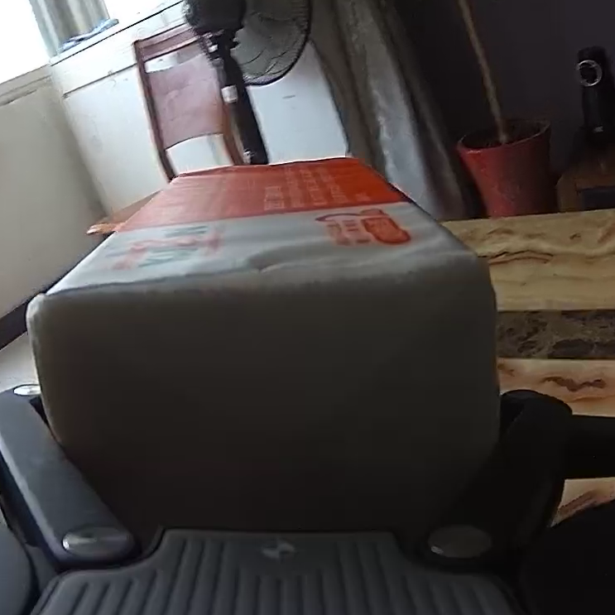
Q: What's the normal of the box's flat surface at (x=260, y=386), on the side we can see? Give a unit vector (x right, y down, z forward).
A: [0.01, 0.24, -0.97]
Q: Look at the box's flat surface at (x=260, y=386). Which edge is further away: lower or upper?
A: lower
